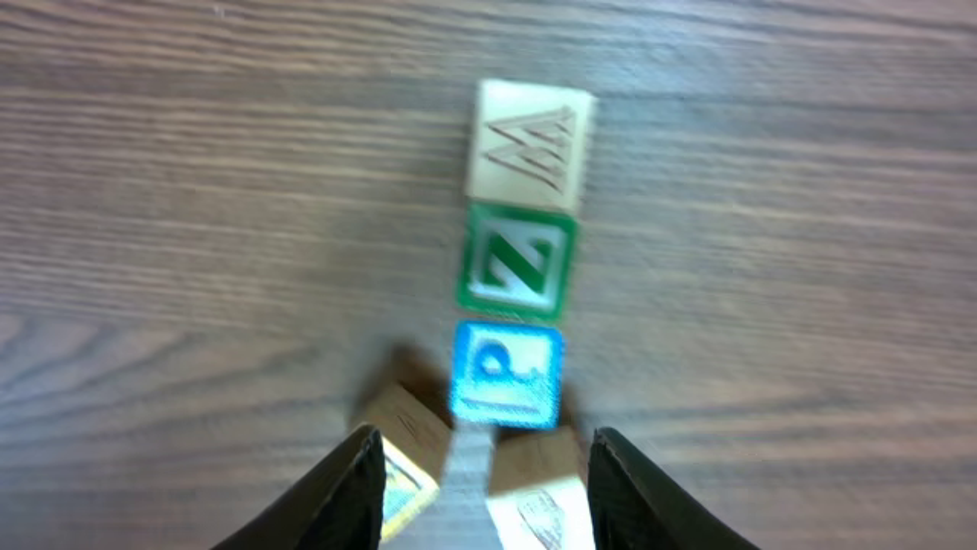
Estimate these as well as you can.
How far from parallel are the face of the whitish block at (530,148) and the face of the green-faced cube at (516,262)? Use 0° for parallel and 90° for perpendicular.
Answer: 1 degree
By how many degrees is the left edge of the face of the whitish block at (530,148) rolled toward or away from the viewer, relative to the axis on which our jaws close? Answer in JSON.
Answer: {"direction": "away", "degrees": 5}
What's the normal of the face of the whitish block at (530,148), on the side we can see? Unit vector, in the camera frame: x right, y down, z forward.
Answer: x=-0.08, y=0.22, z=-0.97
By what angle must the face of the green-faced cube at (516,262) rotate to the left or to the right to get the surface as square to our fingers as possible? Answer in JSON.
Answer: {"turn": "right", "degrees": 5}
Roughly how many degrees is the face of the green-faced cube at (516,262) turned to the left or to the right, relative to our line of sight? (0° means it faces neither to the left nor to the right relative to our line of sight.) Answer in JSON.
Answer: {"direction": "left", "degrees": 1}
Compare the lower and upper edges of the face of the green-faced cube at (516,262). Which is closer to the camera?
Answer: upper
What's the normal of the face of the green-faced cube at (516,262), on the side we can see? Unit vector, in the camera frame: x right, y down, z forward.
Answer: x=-0.08, y=0.23, z=-0.97
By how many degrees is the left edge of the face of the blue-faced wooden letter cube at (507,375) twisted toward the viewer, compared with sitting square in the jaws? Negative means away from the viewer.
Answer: -5
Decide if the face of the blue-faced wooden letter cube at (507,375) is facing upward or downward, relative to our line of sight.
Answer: down
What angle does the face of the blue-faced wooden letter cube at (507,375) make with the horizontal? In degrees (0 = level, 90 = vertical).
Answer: 0 degrees
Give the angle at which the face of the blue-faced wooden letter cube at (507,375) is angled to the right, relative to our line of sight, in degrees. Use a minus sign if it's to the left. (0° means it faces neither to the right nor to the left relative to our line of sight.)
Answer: -3
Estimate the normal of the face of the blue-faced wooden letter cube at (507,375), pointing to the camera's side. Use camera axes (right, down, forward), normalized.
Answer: x=-0.08, y=0.21, z=-0.98
